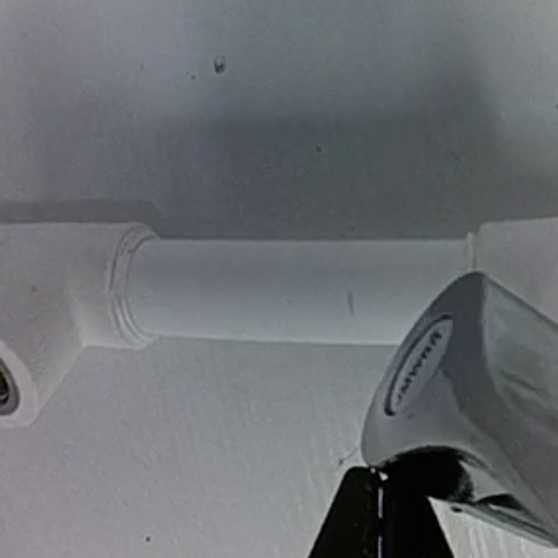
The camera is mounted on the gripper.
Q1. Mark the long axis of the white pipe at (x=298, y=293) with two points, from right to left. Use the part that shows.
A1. (x=470, y=289) and (x=125, y=290)

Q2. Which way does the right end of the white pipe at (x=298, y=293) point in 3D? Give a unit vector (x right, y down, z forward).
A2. (0.95, -0.01, -0.31)

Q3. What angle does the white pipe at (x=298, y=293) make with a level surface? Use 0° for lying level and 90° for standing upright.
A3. 0 degrees.

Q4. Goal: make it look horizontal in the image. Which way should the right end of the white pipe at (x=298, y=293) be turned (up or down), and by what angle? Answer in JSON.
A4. {"turn": "none", "degrees": 0}

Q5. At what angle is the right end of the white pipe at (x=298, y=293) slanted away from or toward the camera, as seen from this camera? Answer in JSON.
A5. {"direction": "toward", "degrees": 17}

